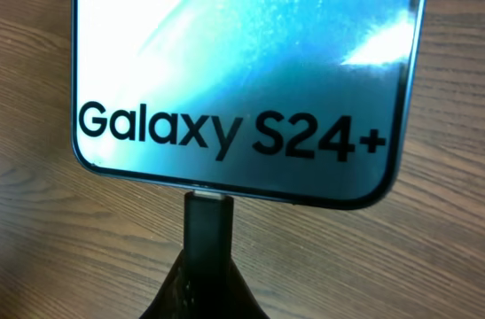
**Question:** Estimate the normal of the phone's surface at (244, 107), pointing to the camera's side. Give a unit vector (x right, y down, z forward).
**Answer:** (-0.18, 0.13, -0.98)

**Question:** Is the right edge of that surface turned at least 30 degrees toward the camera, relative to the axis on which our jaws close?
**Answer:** no

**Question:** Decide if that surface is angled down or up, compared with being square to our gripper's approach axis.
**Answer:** up

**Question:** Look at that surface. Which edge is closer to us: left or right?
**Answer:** right

